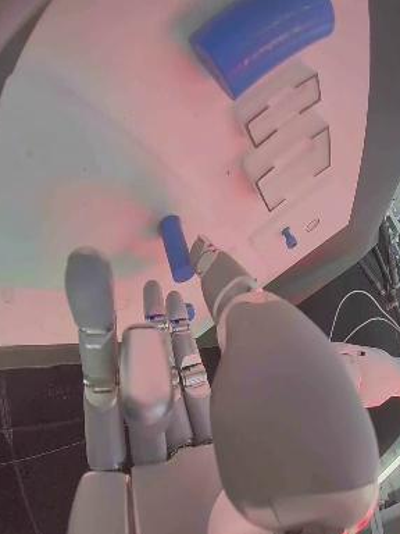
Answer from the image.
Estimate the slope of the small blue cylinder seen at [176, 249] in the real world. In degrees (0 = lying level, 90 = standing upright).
86°.
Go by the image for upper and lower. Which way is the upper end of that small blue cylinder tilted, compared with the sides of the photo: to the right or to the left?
Left.
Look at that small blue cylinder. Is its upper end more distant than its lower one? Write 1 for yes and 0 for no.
1
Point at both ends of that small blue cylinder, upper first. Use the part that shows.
[167, 216] and [185, 281]
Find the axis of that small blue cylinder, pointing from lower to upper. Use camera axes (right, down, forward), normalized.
(-0.32, -0.77, 0.55)
